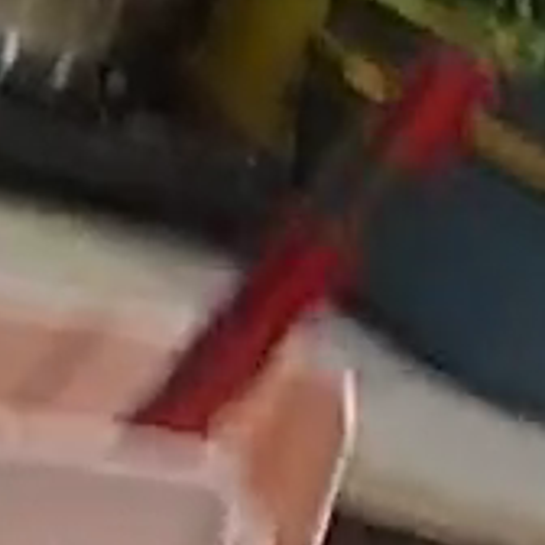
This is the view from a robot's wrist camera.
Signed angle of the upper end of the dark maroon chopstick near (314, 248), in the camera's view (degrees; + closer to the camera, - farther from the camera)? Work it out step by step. Ends: upper (474, 56); lower (148, 440)
Axis, lower to upper (right, down, forward): x=0.67, y=-0.74, z=0.00
Result: -2
